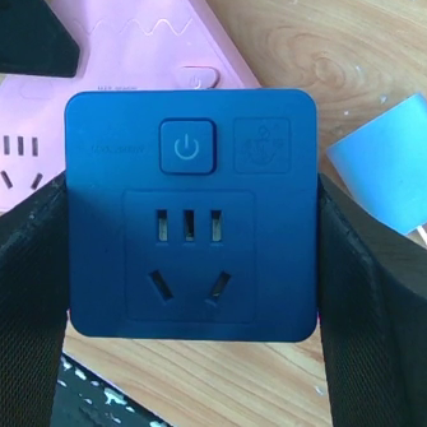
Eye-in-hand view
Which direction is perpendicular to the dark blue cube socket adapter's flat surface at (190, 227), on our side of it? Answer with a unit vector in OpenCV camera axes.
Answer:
x=-0.07, y=0.13, z=-0.99
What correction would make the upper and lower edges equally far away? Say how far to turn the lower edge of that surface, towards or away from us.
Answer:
turn it 9 degrees towards us
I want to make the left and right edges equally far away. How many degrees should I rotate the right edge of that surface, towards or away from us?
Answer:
turn it 7 degrees away from us
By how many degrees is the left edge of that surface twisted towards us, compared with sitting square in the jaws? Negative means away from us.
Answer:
-3
